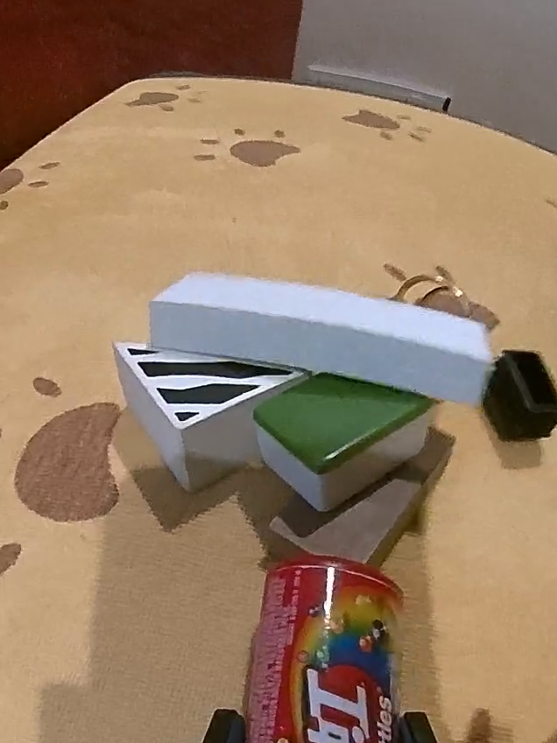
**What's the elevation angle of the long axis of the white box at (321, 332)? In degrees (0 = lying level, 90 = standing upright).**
3 degrees

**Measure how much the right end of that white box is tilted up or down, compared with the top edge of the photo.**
down by 12 degrees

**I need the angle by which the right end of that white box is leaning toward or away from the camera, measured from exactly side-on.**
toward the camera by 6 degrees

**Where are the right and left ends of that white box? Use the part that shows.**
(489, 375) and (150, 306)

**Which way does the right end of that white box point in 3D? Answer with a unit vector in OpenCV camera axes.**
(0.97, 0.20, -0.16)

